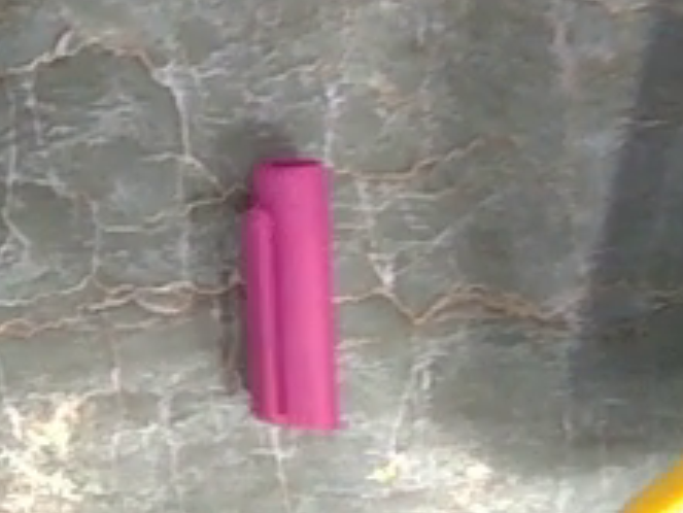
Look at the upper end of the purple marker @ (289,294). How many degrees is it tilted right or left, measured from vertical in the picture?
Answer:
left by 2 degrees
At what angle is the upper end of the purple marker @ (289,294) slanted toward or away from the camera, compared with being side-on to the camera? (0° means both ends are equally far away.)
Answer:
toward by 14 degrees
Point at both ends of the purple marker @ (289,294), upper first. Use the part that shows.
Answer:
(285,161) and (293,429)
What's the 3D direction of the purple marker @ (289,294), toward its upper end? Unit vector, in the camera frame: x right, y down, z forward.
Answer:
x=-0.02, y=-0.98, z=-0.20
